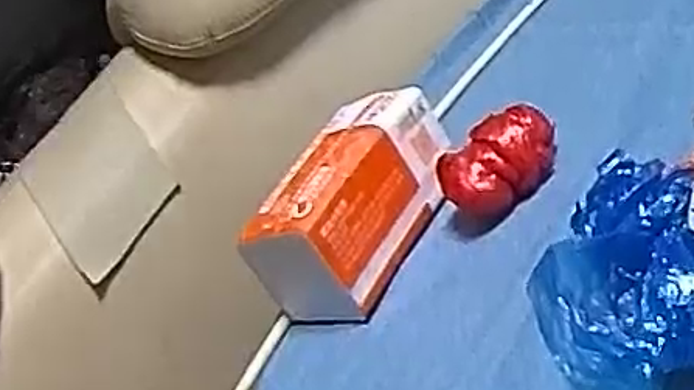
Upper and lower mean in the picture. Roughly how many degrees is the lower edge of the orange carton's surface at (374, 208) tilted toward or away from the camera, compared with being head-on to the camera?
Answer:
toward the camera by 6°
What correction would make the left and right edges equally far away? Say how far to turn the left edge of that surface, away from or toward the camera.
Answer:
turn it away from the camera by 38°
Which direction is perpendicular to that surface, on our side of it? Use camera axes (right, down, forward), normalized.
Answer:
[0.59, -0.09, -0.80]
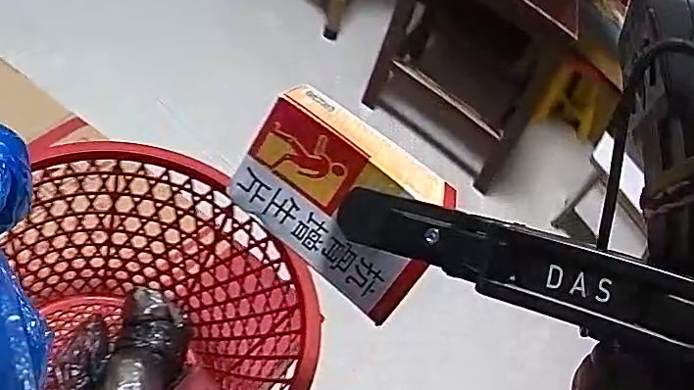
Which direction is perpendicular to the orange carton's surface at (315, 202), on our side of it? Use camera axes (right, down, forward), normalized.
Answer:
[-0.25, 0.23, -0.94]
